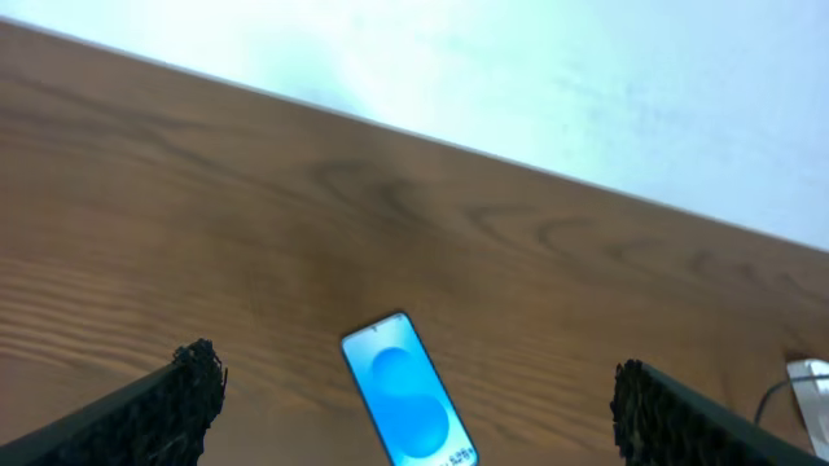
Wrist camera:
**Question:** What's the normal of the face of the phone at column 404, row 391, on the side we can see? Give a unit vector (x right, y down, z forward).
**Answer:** (0.23, -0.43, -0.87)

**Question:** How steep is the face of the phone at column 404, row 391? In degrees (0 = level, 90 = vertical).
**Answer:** 4°

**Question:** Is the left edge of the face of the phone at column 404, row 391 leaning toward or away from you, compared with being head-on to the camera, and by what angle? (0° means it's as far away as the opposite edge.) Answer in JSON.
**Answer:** {"direction": "toward", "degrees": 12}

